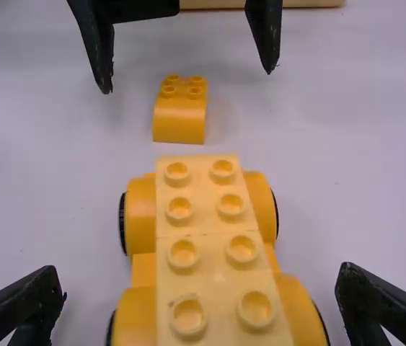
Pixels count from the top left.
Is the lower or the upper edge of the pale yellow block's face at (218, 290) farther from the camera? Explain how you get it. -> Normal (right, down, forward): (0.01, -0.67, -0.74)
Result: upper
